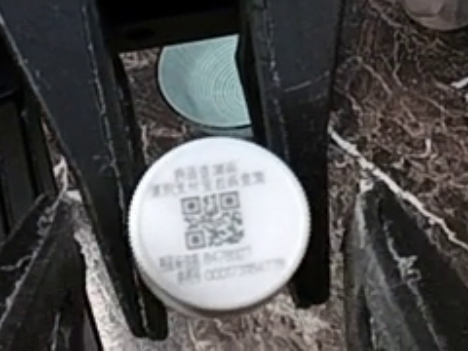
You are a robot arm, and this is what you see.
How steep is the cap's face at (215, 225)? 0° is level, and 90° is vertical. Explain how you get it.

Normal (right, down, forward): x=0.02, y=-0.13, z=-0.99
Up: x=-0.18, y=-0.43, z=-0.89
Result: 21 degrees

